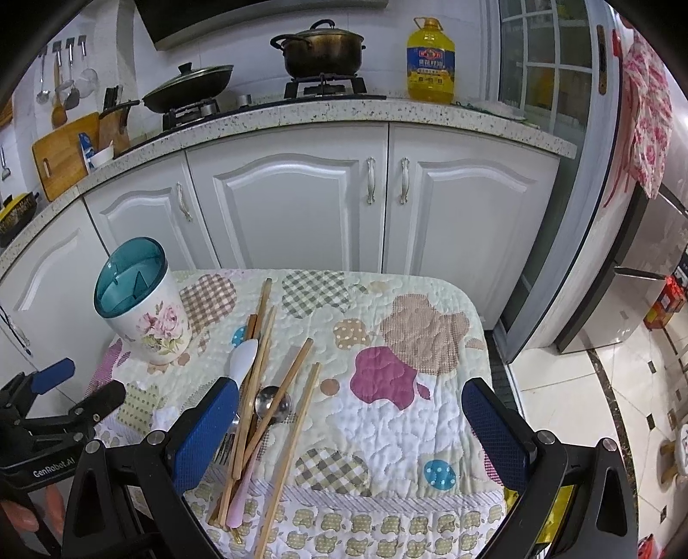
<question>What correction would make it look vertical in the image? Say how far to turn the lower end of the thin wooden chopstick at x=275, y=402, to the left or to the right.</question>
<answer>Turn it 29 degrees right.</answer>
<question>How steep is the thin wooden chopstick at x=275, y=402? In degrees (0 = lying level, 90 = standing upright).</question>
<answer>8 degrees.</answer>
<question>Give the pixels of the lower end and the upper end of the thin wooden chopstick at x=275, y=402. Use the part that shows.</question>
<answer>x=241, y=466 and x=311, y=338</answer>
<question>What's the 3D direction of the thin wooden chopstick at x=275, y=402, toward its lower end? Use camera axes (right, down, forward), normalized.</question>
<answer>x=-0.40, y=0.70, z=-0.59</answer>
